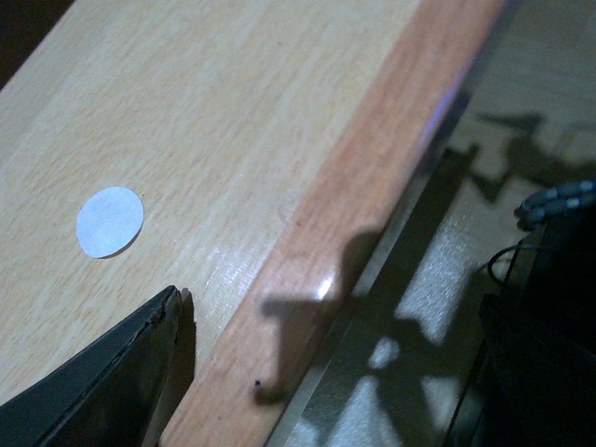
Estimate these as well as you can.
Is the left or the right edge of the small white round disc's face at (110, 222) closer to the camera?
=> right
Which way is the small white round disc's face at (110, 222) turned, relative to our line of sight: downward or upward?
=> up
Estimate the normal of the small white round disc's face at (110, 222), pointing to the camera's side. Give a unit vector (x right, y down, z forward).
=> x=-0.22, y=-0.36, z=-0.91
